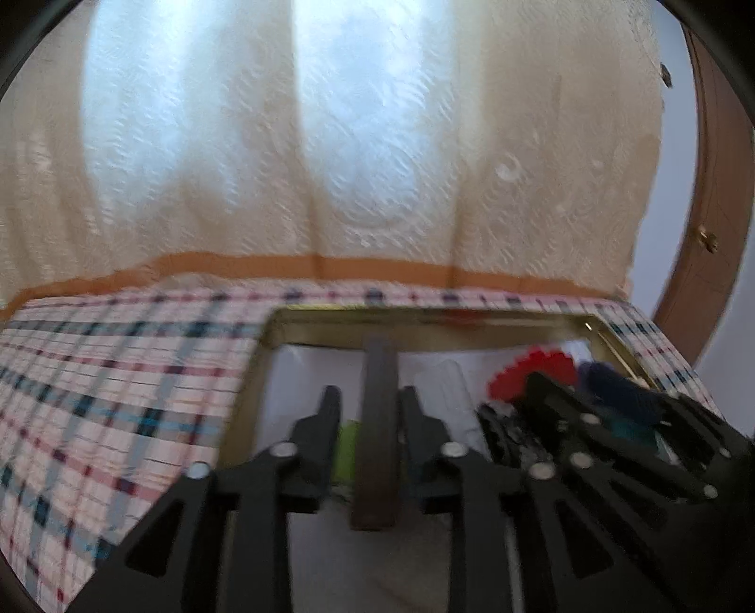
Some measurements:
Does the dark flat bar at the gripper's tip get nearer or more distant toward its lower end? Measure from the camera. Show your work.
Ends: lower 375,531; upper 380,336
Axis, upper to lower (right, down, forward): (-0.02, 0.56, -0.83)
Result: Nearer.
